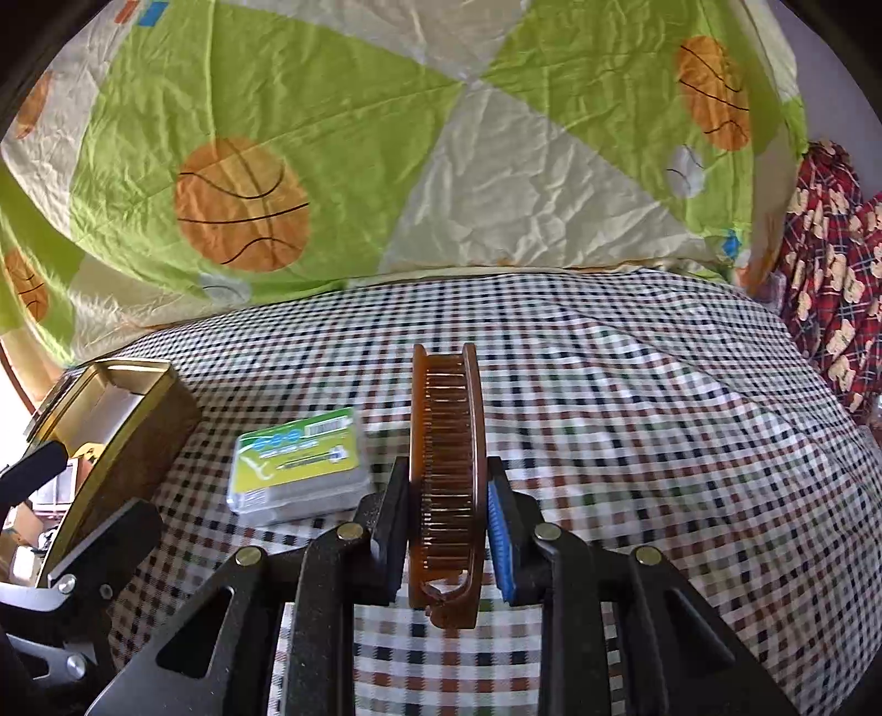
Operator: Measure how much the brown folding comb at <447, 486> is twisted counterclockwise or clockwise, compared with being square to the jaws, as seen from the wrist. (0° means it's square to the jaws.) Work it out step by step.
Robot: Ends: upper <449, 343>; lower <444, 628>
Axis, lower to upper (right, down, forward): [0.02, -0.91, 0.42]
Fingers: [0.01, -0.19, 0.98]
Result: clockwise by 1 deg
